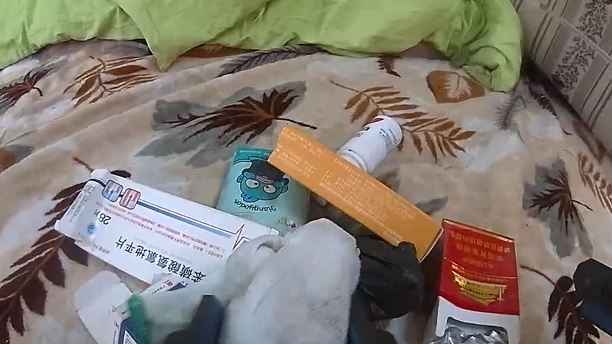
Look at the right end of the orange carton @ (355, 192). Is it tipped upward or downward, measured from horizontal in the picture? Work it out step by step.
Ends: right (434, 245); left (274, 143)
Result: Downward.
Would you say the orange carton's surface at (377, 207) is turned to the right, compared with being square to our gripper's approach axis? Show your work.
Normal (right, down, forward): (-0.05, -0.22, -0.97)
Fingers: (-0.09, -0.12, 0.99)
Result: No.
